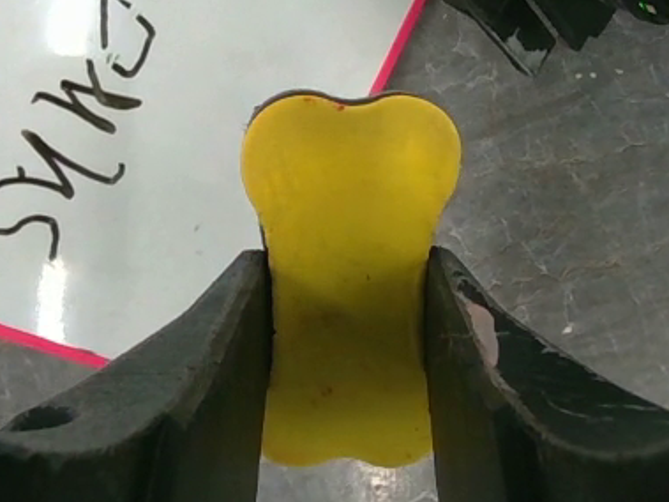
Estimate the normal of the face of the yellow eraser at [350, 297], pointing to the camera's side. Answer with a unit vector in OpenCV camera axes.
(0.01, 0.36, -0.93)
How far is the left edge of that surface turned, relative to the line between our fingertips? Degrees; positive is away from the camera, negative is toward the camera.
-2
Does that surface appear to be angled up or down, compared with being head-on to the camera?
Down
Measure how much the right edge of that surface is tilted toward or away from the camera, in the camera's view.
2° away from the camera
